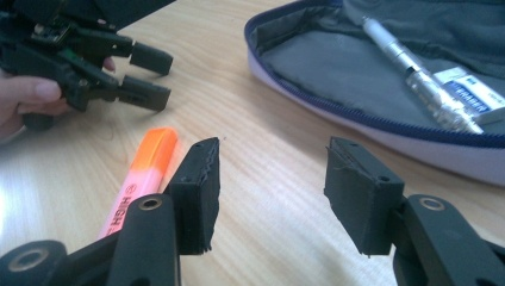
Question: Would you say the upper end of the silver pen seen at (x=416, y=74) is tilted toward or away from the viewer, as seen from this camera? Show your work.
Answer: Ends: upper (x=364, y=17); lower (x=472, y=137)
Axis, lower to upper (right, down, forward): [-0.15, -0.77, 0.62]
Result: Away

